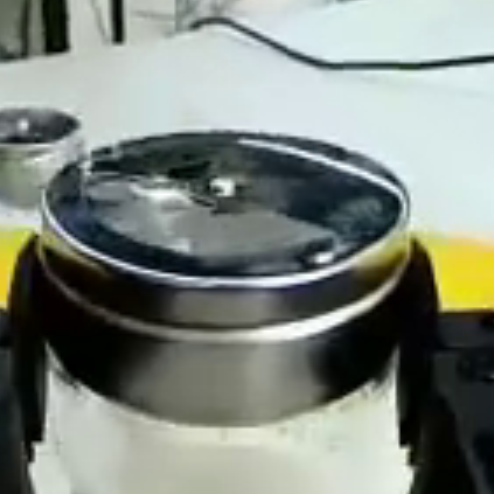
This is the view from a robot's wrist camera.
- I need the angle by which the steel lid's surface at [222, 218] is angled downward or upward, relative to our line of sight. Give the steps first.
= Normal (right, down, forward): [0.01, -0.84, -0.55]
Result: Up by 59 degrees
